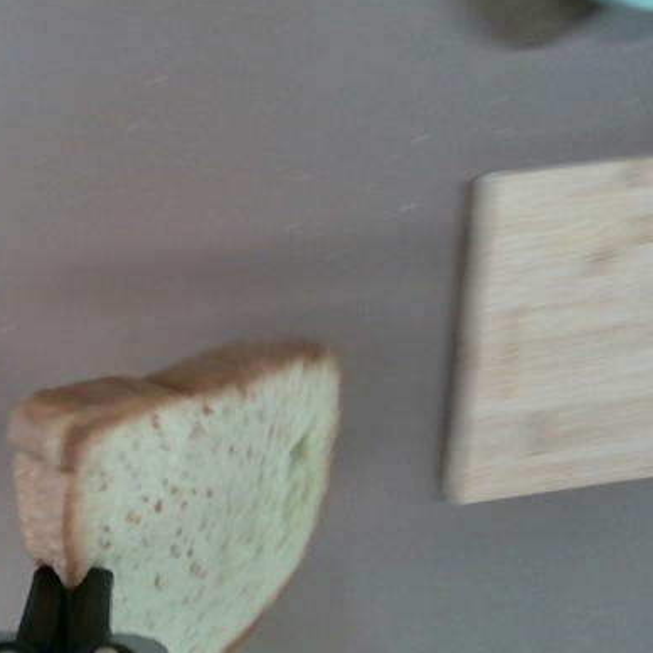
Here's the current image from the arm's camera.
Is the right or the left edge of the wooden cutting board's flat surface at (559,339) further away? right
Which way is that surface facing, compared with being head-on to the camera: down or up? down
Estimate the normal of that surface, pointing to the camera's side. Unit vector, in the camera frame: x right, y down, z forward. (0.38, 0.29, -0.88)
